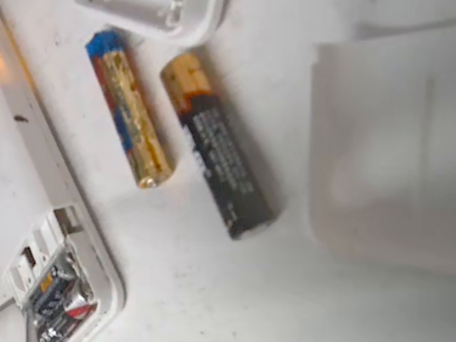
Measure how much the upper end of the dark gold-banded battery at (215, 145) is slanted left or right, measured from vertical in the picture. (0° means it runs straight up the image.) left by 24°
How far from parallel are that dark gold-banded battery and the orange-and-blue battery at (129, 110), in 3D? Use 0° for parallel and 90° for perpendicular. 3°
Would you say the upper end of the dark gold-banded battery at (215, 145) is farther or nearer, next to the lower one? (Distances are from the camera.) farther
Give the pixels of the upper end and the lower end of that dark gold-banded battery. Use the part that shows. (176, 57) and (253, 231)
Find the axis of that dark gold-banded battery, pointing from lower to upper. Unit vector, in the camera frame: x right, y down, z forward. [-0.41, -0.87, 0.27]
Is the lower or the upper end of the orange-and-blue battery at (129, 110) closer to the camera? lower
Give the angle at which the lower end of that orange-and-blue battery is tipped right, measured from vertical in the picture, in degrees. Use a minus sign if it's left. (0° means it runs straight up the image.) 21
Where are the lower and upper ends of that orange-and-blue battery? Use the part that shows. (157, 185) and (99, 32)
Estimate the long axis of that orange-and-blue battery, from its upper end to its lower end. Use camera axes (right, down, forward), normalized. [0.39, 0.89, -0.23]
